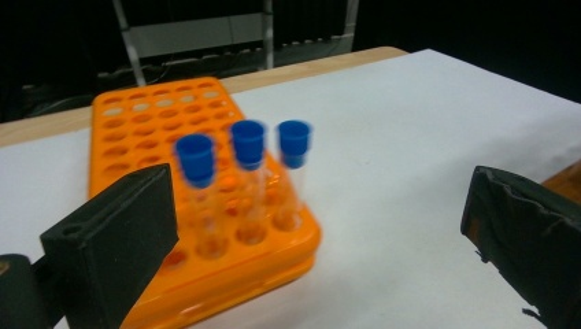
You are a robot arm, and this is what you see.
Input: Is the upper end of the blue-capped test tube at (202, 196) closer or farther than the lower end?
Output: closer
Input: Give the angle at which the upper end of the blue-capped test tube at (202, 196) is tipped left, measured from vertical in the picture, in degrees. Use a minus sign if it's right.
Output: 9
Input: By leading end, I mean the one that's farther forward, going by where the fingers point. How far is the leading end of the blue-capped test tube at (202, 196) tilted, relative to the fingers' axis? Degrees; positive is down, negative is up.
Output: 63
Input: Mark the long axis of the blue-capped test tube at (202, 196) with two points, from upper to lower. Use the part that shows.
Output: (193, 134) and (212, 258)
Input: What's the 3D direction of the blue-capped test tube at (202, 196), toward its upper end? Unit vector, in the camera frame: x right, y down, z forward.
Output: [0.11, -0.71, -0.70]
